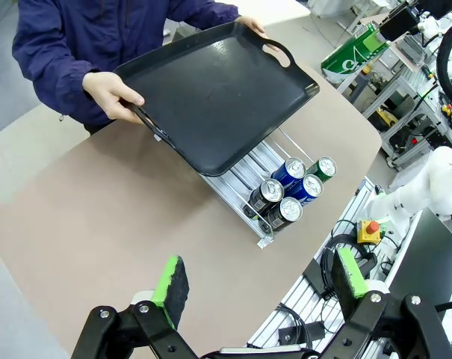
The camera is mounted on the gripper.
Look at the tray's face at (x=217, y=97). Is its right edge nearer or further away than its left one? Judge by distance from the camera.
Further away.
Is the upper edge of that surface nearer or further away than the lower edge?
Further away.
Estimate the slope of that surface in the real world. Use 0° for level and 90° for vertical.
2 deg.
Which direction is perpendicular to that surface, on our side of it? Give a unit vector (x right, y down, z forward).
(0.28, -0.39, -0.88)
